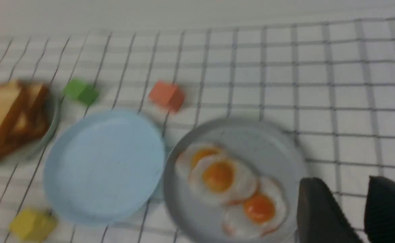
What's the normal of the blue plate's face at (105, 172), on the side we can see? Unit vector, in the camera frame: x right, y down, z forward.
[-0.27, -0.45, -0.85]
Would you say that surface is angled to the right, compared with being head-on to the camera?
no
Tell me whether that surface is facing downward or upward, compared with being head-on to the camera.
up
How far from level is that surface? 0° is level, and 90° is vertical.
1 deg
